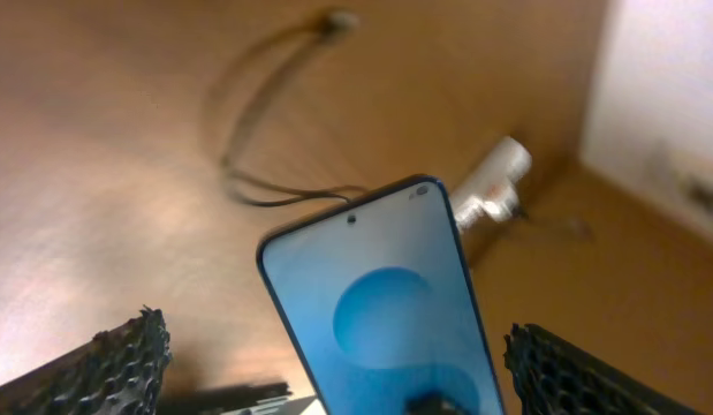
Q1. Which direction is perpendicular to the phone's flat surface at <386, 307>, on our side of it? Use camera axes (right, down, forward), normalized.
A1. [0.22, 0.22, -0.95]

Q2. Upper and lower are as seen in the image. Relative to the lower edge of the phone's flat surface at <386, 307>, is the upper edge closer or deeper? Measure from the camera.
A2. closer

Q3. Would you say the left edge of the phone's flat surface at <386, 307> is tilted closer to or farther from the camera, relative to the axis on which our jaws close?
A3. closer

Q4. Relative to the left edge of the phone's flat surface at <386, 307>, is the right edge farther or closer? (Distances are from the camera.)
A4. farther

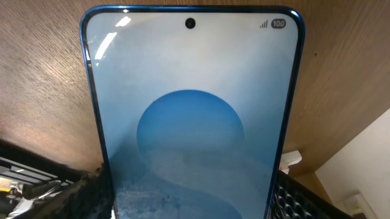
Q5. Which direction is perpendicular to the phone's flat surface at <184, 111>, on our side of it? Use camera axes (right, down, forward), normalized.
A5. [0.00, 0.33, -0.94]

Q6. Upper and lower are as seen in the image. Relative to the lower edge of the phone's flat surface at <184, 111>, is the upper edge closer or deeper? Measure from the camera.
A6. closer

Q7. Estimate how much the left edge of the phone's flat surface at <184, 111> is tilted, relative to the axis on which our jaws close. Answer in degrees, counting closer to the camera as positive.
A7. 0

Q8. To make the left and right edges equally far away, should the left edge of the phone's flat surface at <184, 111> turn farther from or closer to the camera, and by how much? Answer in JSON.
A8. {"turn": "closer", "degrees": 3}

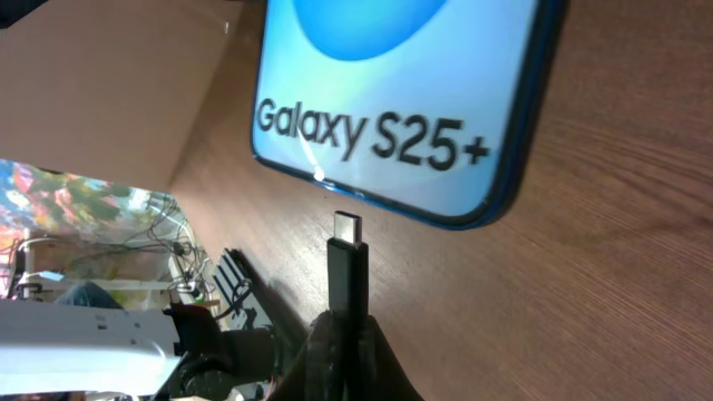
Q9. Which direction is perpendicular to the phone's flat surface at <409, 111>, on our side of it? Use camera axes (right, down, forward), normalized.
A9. [-0.66, 0.01, -0.75]

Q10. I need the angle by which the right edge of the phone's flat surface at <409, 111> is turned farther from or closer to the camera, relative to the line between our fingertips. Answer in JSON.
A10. {"direction": "closer", "degrees": 42}

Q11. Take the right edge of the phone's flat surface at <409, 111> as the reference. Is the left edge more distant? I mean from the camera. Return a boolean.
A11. true

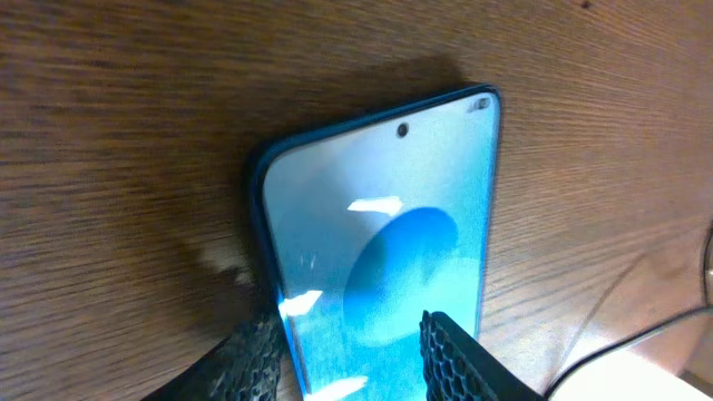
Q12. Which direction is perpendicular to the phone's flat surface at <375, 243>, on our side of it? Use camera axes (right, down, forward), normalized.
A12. [0.53, 0.33, -0.78]

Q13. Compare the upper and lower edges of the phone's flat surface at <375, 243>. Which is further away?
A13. lower

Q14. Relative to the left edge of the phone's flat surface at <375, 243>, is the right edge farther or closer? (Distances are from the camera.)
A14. farther

